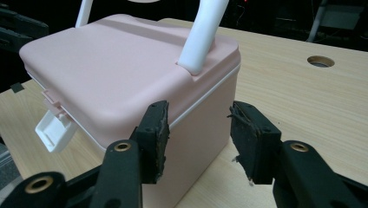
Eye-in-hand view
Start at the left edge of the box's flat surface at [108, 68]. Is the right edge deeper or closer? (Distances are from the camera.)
closer
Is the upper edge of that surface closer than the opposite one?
no
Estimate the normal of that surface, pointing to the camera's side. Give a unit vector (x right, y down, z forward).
(-0.09, -0.73, -0.67)
